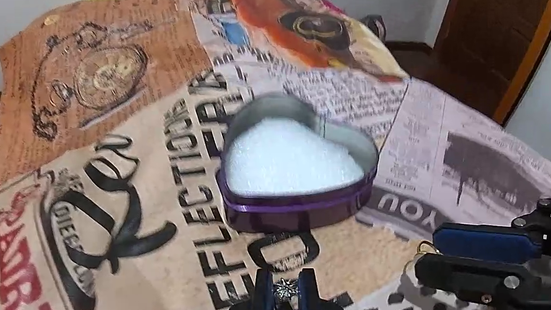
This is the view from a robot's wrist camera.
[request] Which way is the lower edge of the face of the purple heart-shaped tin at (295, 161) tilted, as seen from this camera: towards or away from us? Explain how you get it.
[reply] Normal (right, down, forward): [0.04, -0.76, -0.65]
Result: Towards
